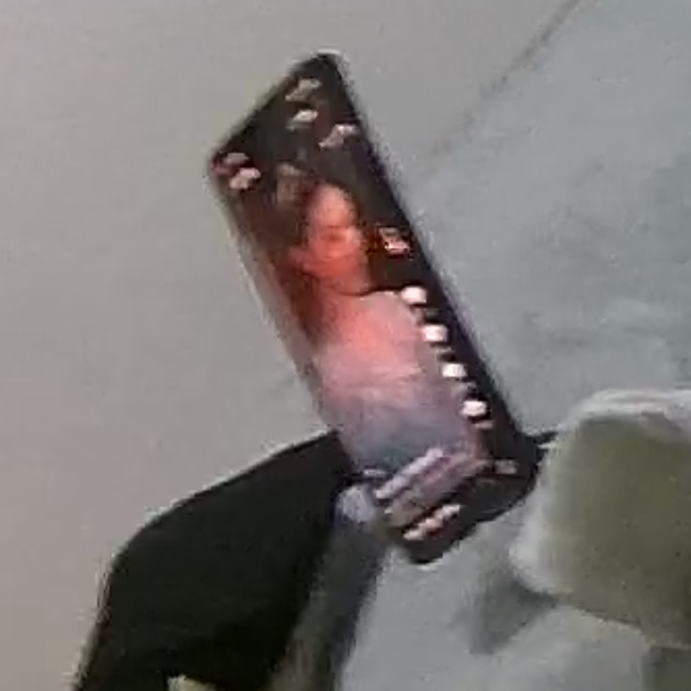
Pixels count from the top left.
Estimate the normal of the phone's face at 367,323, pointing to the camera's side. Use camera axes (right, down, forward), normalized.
(-0.61, 0.17, -0.77)

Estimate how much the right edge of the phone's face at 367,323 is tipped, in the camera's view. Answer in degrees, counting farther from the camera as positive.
-38

